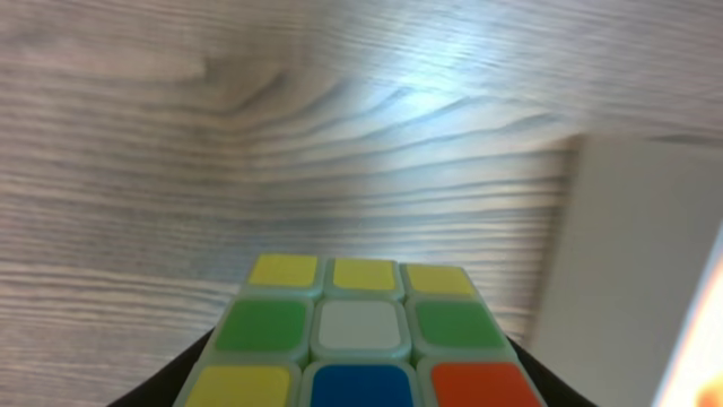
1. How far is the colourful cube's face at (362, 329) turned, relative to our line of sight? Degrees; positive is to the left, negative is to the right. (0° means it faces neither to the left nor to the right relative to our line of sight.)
-5
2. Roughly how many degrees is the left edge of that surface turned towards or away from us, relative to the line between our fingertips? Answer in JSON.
{"direction": "towards", "degrees": 3}
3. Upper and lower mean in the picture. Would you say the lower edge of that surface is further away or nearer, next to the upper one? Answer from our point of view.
nearer
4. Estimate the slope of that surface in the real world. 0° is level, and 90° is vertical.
81 degrees
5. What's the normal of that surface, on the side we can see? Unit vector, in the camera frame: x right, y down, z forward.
x=0.06, y=-0.90, z=-0.43
